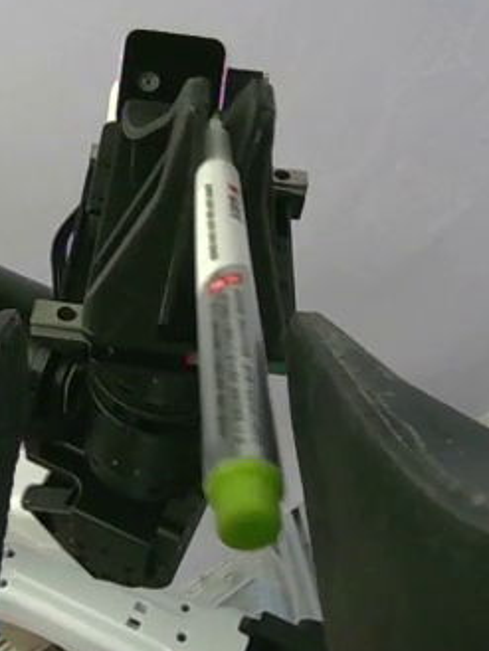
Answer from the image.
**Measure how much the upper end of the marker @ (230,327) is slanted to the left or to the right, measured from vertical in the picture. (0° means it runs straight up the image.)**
5° left

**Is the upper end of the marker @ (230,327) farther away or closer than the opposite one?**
farther away

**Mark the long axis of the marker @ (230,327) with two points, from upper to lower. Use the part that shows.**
(210,117) and (251,549)

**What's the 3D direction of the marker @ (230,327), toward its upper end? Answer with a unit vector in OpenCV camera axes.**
(-0.07, -0.61, 0.79)

